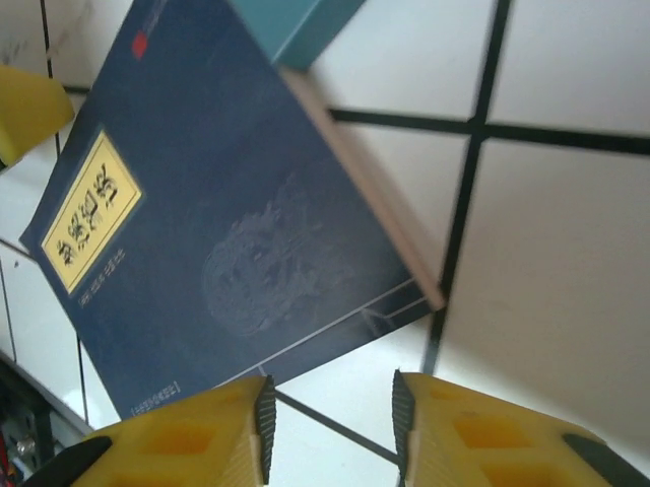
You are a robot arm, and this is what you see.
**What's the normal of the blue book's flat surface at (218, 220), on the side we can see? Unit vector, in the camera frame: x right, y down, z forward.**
x=-0.53, y=0.21, z=-0.82

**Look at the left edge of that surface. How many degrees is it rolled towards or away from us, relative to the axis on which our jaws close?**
away by 31°

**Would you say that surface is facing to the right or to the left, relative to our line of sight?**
left

